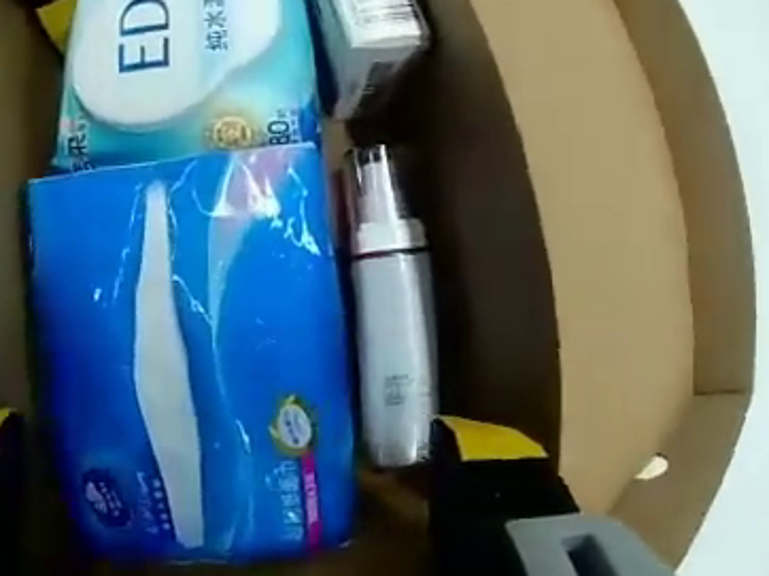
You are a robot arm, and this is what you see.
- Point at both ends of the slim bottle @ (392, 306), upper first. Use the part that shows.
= (368, 147) and (401, 466)
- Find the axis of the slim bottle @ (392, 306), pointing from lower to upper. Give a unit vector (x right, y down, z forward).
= [-0.13, -0.99, 0.05]
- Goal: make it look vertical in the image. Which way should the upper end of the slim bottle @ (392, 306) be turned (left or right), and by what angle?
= turn it 6 deg right
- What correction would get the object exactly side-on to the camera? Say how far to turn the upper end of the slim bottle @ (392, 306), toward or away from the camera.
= 0 deg
